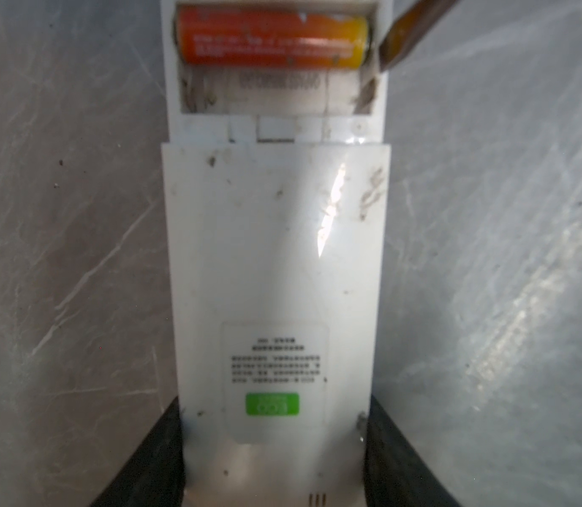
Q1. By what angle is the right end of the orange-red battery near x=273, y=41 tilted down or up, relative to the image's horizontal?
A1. down by 2 deg

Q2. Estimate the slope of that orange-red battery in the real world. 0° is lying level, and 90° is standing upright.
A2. 21 deg

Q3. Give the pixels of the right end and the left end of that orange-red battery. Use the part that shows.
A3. x=369, y=44 and x=175, y=38

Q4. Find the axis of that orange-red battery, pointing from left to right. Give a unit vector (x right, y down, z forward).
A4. x=1.00, y=0.01, z=0.07

